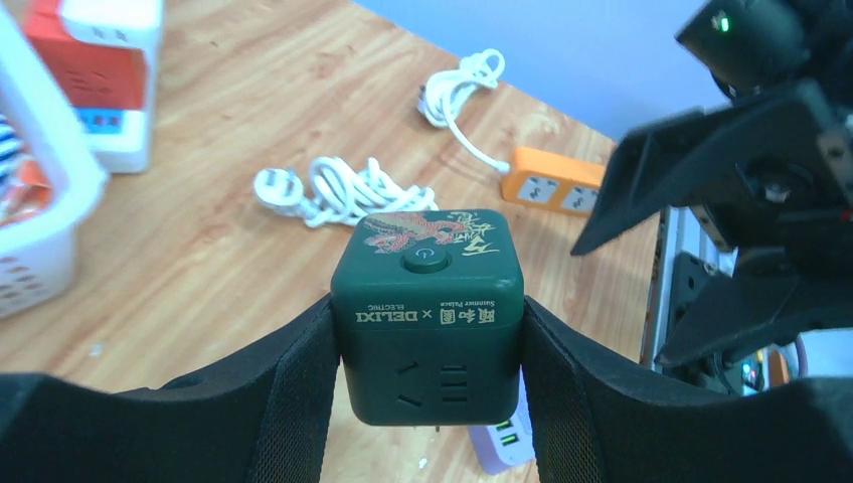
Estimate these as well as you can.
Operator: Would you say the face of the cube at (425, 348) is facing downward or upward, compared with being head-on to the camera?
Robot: Down.
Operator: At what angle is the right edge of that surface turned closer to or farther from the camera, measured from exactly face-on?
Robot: Closer by 4°.
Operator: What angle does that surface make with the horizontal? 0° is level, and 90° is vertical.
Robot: 66°.
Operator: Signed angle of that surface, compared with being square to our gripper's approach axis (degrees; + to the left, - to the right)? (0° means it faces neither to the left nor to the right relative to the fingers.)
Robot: 2
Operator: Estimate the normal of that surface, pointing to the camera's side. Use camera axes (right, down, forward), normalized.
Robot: (-0.06, 0.46, -0.89)
